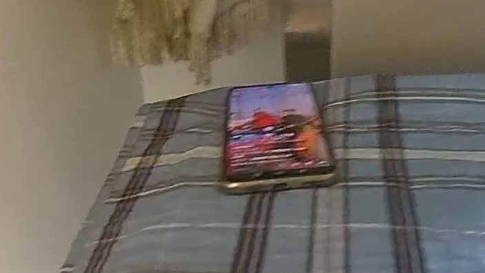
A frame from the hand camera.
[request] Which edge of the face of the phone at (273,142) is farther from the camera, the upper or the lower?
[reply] Upper.
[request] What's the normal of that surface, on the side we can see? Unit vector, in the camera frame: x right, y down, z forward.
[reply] x=-0.09, y=-0.88, z=-0.47
